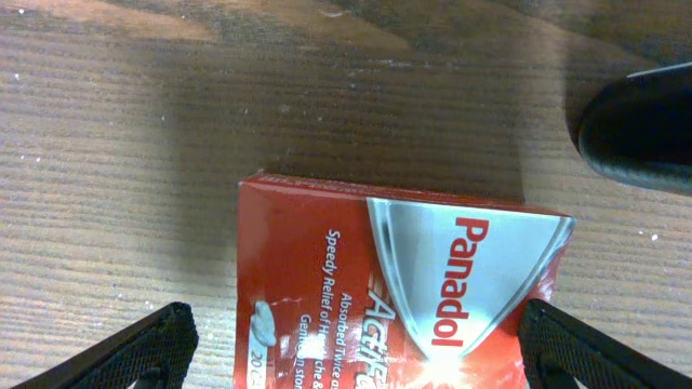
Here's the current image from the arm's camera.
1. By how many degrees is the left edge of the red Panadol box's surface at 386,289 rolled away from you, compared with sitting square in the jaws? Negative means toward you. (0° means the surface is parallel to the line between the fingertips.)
1
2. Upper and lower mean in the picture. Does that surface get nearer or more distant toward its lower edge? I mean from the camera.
more distant
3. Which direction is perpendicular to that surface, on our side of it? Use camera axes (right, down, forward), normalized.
(-0.03, 0.15, -0.99)
